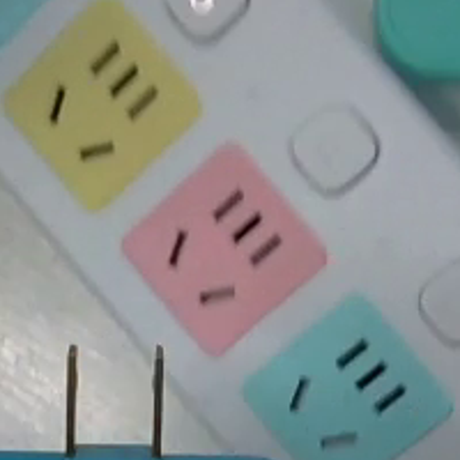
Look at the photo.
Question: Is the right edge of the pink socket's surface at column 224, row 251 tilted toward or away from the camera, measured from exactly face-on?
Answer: toward the camera

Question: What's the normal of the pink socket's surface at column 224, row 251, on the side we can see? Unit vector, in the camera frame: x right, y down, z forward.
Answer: [-0.14, -0.06, -0.99]

